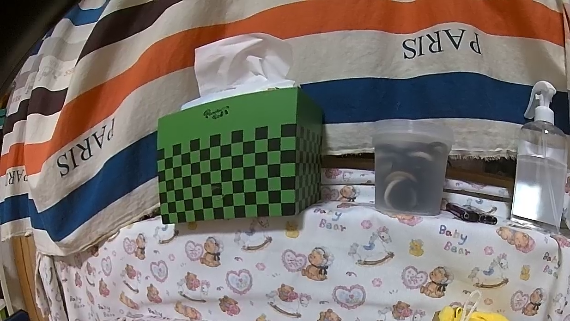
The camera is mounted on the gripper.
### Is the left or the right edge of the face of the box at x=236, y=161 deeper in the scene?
The left edge

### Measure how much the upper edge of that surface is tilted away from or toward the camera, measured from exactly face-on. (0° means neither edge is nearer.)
0°

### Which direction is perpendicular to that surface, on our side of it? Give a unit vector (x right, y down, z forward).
(-0.30, -0.01, -0.95)

